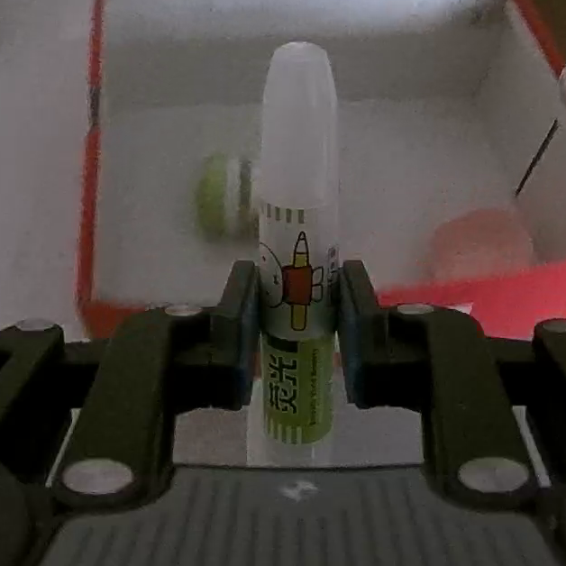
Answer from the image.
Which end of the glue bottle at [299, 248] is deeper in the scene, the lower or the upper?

lower

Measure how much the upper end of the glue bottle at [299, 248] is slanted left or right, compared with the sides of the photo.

0°

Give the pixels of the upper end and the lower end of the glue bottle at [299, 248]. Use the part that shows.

[300, 42] and [298, 451]

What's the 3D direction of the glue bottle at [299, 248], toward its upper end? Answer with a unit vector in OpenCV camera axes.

(0.00, -0.93, -0.37)

